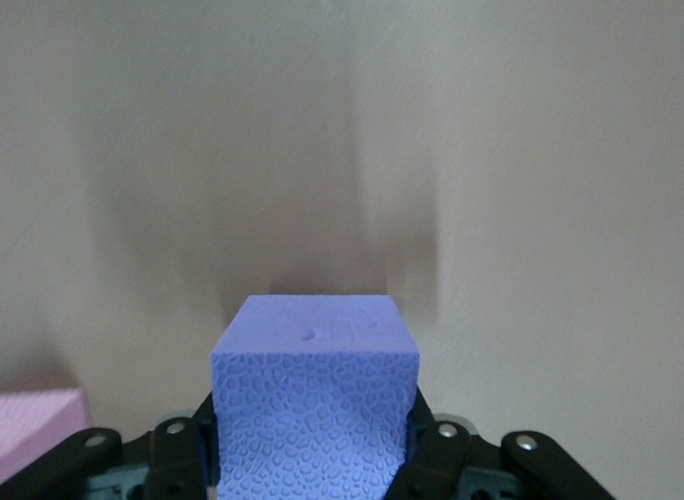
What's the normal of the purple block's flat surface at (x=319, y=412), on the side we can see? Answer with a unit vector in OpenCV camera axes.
x=0.07, y=0.18, z=-0.98
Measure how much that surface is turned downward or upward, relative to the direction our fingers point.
5 degrees downward
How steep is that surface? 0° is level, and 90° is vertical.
4 degrees
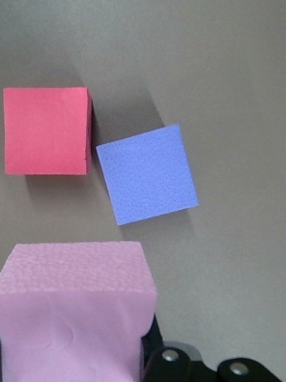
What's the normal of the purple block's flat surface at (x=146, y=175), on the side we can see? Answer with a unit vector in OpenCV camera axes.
x=0.08, y=0.11, z=-0.99
